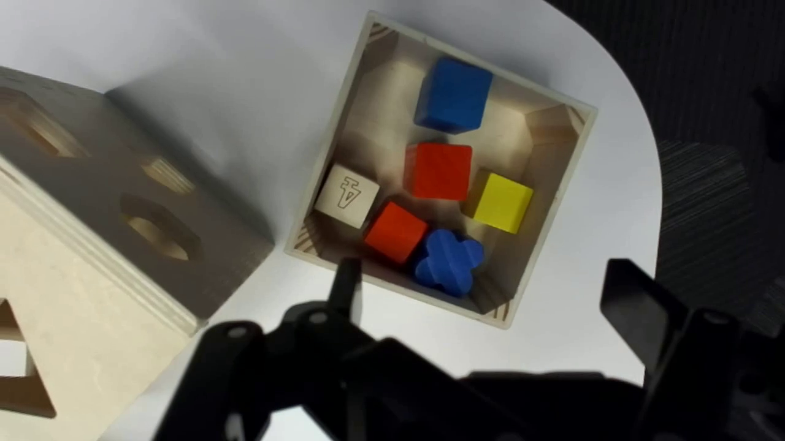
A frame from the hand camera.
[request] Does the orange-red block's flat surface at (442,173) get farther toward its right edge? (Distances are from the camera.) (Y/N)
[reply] Y
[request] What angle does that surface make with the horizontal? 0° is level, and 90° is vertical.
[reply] 6°.
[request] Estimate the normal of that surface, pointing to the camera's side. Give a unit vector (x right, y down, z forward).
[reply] [0.15, 0.08, -0.99]
